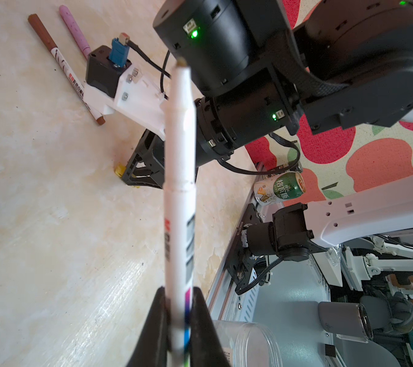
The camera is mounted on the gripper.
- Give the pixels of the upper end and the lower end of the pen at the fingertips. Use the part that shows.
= (182, 57) and (177, 366)
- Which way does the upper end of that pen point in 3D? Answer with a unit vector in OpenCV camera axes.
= x=0.06, y=-0.94, z=-0.33
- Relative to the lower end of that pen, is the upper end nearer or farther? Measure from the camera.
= Nearer
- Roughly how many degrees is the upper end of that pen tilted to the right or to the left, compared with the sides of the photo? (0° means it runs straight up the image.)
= 1° to the right
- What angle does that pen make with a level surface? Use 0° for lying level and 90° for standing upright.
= 30°
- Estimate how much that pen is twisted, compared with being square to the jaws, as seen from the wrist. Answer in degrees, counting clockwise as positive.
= 1
